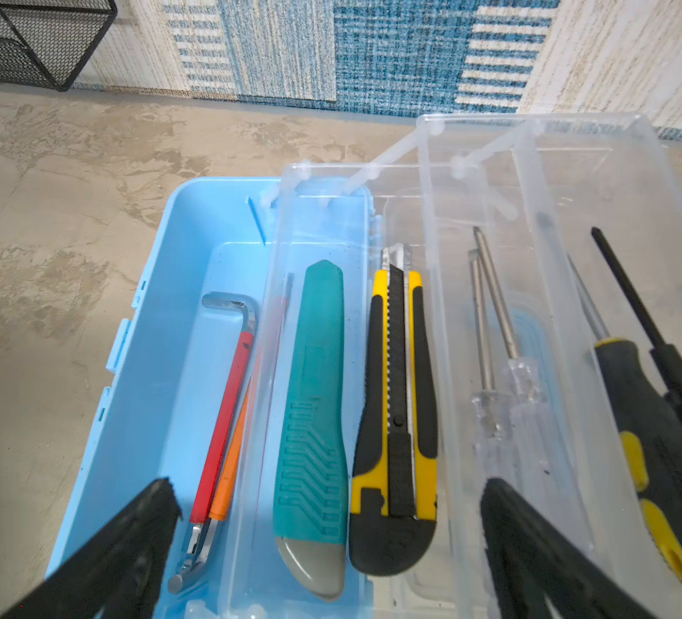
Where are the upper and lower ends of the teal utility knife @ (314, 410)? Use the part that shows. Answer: (323, 260) and (304, 600)
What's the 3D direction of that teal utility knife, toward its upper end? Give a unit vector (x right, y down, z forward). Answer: [0.02, -0.87, 0.49]
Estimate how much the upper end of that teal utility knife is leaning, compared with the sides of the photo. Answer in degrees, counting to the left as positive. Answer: -3
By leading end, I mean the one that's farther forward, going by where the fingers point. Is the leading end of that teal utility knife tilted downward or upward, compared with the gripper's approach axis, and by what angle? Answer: 33 degrees up
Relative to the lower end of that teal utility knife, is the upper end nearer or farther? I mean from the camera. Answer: farther
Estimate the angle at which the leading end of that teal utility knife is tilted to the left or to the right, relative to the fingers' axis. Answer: 3 degrees right
